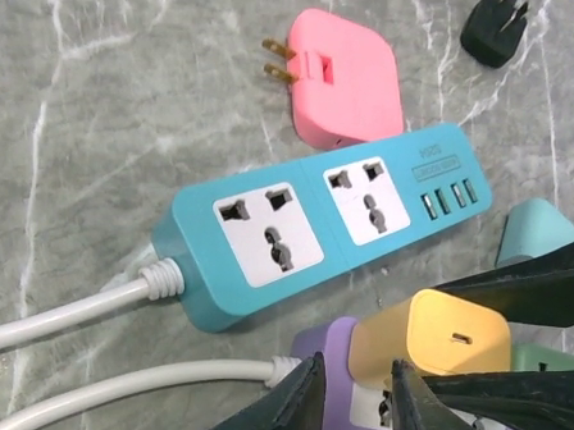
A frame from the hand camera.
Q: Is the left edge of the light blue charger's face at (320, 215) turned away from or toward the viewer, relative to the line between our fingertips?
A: Toward
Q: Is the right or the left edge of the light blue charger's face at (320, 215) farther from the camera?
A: The right edge
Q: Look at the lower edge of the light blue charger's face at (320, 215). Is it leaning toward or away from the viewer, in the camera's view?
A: Toward
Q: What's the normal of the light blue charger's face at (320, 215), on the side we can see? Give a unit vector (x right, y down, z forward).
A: (0.41, -0.35, -0.84)
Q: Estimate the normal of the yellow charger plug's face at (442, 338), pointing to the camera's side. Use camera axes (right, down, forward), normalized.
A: (0.32, -0.38, -0.87)
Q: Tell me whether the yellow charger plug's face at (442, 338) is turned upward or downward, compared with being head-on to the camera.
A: Up
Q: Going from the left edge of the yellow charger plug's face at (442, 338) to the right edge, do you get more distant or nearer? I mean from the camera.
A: More distant
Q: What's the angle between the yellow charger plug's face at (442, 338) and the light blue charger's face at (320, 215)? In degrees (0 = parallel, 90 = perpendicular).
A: 6°
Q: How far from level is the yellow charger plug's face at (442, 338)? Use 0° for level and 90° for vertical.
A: 5°
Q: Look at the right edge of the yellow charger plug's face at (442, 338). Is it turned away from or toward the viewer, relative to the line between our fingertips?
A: Away
